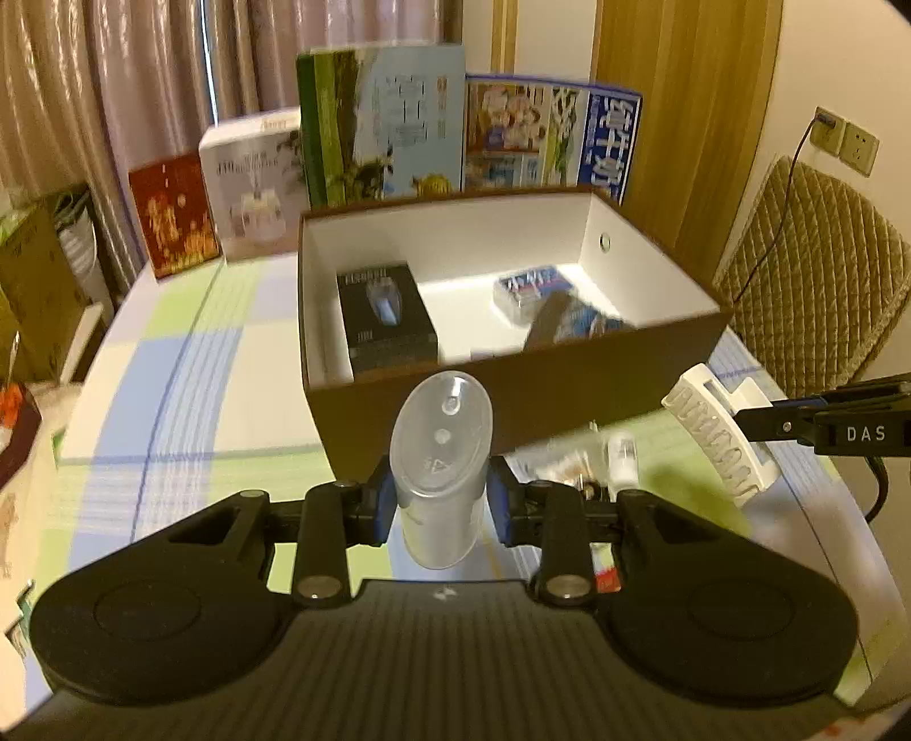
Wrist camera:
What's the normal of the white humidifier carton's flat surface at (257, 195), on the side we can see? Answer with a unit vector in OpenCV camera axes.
x=0.26, y=0.71, z=-0.66

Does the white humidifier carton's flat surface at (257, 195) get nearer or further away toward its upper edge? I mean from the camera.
Nearer

